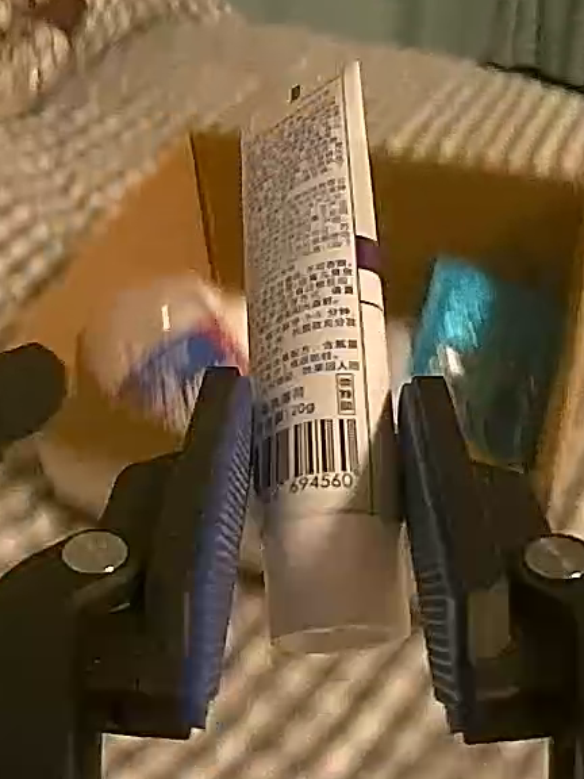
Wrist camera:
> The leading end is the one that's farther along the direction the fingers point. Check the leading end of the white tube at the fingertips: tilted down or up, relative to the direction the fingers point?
Up.
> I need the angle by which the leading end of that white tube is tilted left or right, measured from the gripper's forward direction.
Left by 4°.
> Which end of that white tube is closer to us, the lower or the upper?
Lower.
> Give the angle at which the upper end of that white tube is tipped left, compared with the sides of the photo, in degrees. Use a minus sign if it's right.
3
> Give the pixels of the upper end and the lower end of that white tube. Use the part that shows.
x=301, y=68 and x=336, y=651
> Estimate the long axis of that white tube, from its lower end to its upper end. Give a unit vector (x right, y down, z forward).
[-0.04, -0.91, 0.42]
